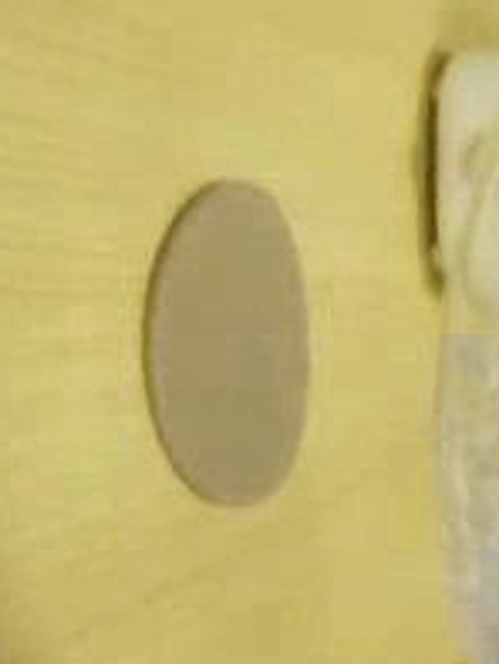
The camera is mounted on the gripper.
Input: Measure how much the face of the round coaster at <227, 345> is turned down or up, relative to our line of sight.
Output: 2° down.
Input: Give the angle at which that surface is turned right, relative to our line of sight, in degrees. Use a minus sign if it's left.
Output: 64
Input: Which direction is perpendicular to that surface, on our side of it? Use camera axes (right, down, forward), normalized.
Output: x=0.91, y=0.01, z=-0.42
